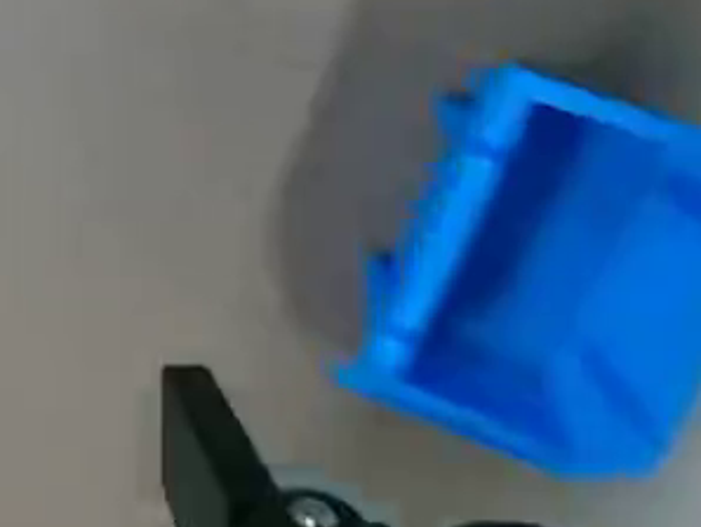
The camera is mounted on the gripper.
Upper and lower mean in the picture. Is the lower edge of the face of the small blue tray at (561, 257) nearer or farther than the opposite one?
Farther.
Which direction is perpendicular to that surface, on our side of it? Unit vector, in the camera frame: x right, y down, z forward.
(0.06, 0.35, -0.94)
